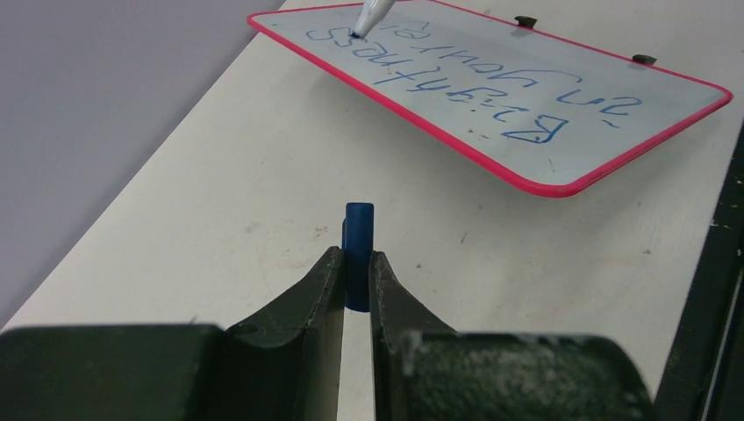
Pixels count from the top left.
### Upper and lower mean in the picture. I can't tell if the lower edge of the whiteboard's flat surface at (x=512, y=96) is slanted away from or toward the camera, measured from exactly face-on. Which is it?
Toward.

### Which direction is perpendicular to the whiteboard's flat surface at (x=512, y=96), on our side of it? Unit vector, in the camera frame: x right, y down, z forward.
(0.06, -0.77, -0.64)

